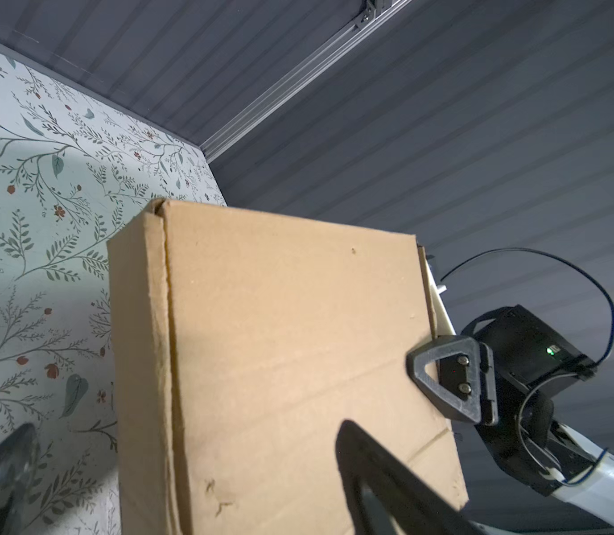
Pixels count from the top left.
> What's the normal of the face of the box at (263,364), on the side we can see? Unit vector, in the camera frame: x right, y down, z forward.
(0.83, -0.17, -0.54)
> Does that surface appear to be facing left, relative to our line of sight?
No
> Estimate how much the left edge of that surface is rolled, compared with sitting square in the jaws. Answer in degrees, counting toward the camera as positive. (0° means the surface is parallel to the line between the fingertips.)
34
